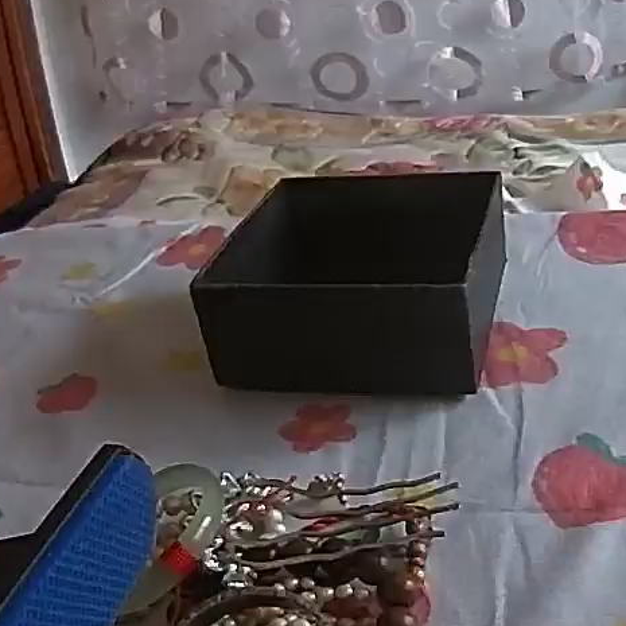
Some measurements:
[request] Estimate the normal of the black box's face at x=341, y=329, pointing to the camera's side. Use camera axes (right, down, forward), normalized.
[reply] [-0.31, 0.52, -0.80]
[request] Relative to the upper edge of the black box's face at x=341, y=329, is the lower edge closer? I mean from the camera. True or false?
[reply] False.
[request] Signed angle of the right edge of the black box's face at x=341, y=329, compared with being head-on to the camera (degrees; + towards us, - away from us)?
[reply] 19
